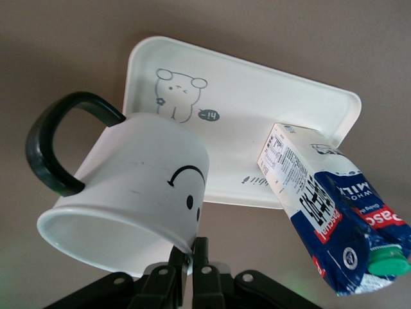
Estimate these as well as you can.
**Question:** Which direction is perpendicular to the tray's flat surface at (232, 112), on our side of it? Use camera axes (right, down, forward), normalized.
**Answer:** [0.13, 0.58, -0.80]

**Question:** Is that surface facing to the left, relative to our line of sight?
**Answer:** No

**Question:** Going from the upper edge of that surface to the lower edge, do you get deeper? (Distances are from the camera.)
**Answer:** Yes

